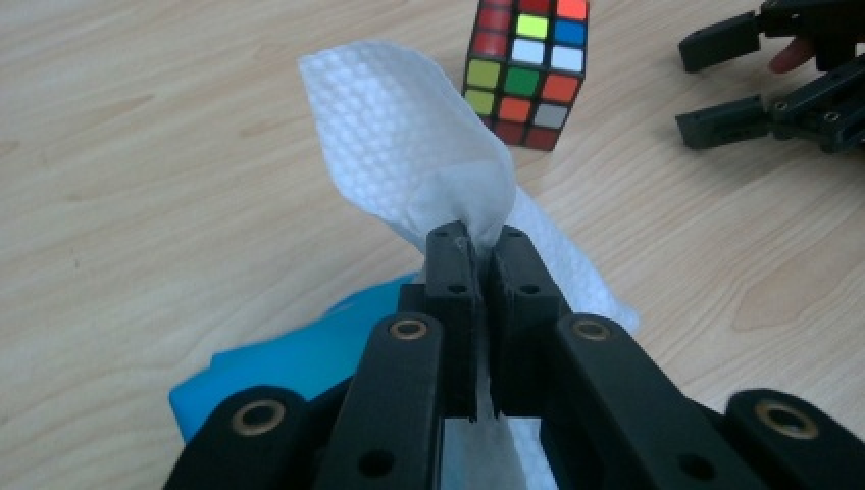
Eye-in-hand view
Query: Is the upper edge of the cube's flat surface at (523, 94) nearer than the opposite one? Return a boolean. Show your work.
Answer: Normal (right, down, forward): x=-0.18, y=0.86, z=-0.47
Result: True
